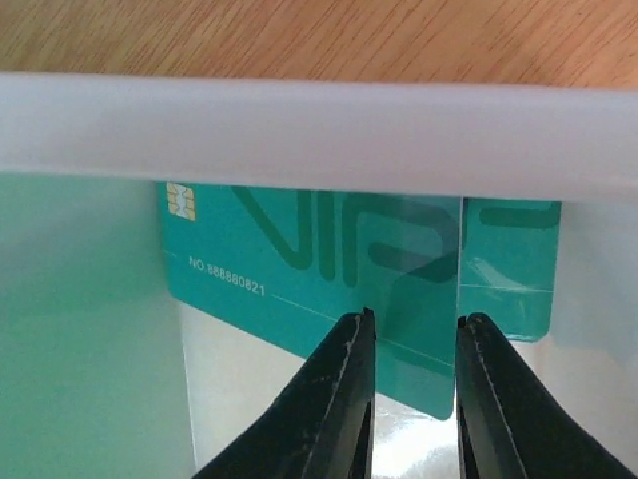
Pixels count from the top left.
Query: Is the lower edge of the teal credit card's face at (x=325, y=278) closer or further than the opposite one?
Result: Further.
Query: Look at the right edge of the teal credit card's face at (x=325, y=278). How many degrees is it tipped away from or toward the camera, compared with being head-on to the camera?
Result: 41° toward the camera.
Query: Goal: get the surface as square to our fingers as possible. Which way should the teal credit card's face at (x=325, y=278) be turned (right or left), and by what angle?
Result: Turn it 30° right.
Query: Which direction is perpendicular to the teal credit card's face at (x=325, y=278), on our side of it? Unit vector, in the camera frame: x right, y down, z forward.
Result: x=-0.63, y=0.29, z=-0.72
